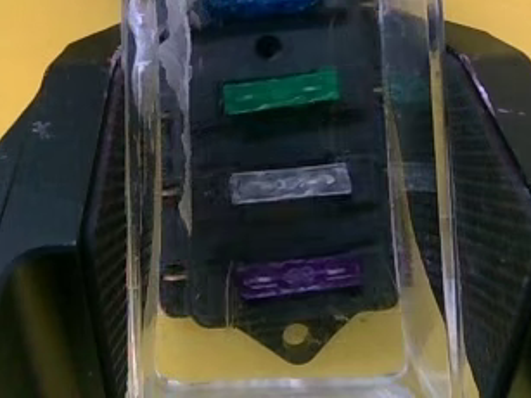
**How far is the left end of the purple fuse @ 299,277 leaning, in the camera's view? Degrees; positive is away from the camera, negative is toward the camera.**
-7

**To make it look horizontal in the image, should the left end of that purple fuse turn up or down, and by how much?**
Turn it up by 8 deg

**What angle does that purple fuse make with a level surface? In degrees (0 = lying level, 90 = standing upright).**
4 deg

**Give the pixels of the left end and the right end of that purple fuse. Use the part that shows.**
237,286 and 362,267

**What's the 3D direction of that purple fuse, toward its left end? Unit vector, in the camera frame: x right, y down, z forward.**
x=-0.99, y=0.14, z=-0.09

